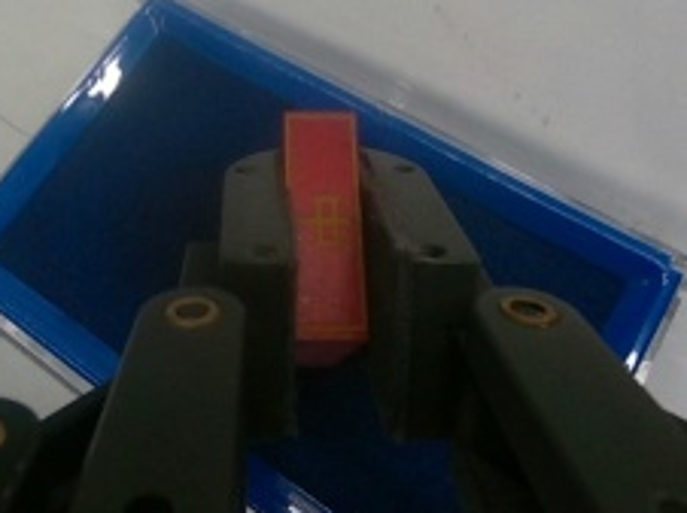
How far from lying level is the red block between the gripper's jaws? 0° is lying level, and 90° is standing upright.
2 degrees
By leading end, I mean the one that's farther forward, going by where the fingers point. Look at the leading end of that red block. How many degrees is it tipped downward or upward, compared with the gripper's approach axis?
Up by 48 degrees
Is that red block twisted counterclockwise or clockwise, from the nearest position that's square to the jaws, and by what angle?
CCW by 2 degrees
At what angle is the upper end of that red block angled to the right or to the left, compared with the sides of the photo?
Left by 4 degrees
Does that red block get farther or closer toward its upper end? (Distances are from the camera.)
Farther
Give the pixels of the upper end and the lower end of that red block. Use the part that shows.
(318, 112) and (336, 365)
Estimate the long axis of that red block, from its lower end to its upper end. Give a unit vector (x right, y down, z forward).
x=-0.07, y=-0.96, z=0.28
